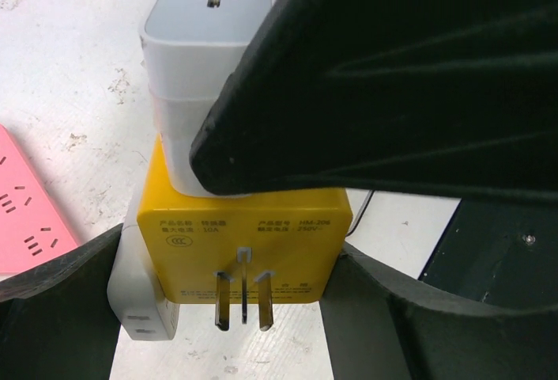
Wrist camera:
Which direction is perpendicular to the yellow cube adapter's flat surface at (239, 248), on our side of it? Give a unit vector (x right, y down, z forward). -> [0.11, 0.66, -0.74]
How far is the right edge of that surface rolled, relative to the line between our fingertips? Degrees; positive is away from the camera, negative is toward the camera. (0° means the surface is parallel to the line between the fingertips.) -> 2
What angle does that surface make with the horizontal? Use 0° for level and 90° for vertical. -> 50 deg.
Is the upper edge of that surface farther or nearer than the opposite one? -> Nearer.
